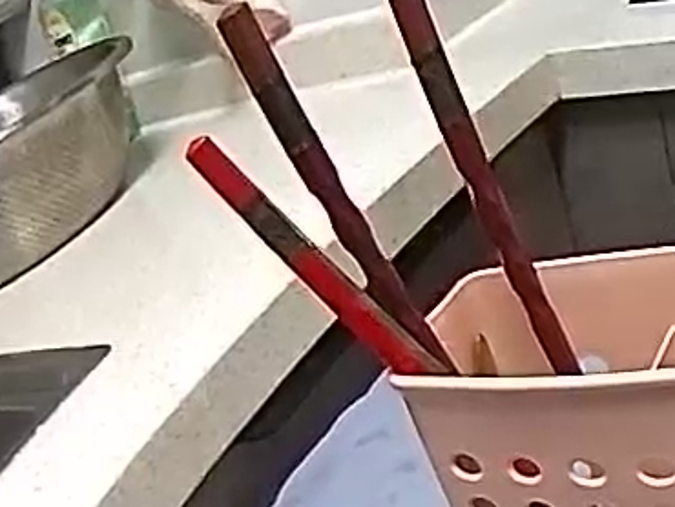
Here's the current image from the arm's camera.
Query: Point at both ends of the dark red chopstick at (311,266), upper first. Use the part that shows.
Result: (192,140) and (436,389)
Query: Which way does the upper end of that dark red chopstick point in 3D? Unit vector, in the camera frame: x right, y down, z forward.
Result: [-0.69, -0.66, -0.28]
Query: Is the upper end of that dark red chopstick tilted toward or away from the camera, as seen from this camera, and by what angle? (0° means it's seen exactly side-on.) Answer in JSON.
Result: {"direction": "toward", "degrees": 16}
